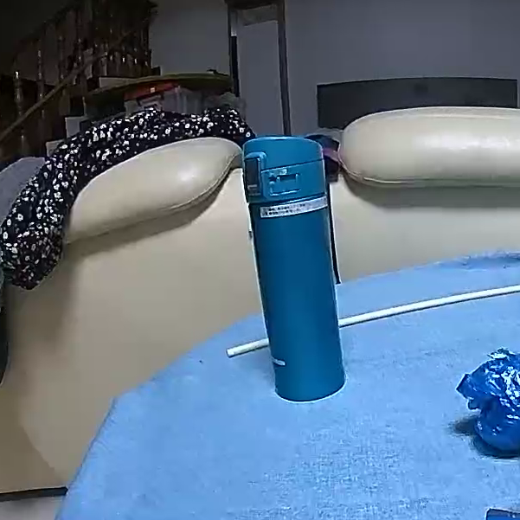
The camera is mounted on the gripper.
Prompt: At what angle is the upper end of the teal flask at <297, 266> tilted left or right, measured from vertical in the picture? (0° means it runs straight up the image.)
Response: 7° left.

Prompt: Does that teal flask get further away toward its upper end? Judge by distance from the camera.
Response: No.

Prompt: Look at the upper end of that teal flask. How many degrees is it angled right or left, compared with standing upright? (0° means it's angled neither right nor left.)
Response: 1° left.

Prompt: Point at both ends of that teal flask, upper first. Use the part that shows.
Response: <283, 132> and <317, 400>

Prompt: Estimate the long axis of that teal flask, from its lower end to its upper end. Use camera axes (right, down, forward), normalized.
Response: (-0.17, -0.96, -0.24)

